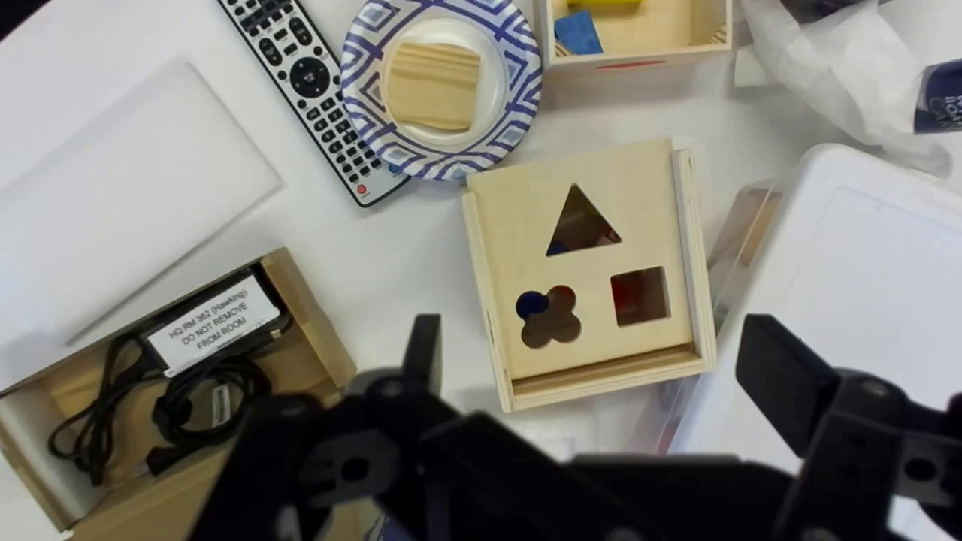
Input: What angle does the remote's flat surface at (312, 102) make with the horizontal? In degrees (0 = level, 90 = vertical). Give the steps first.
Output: Normal (right, down, forward): (0.03, 0.15, -0.99)
Up: (0.04, 0.15, -0.99)
Result: 1°
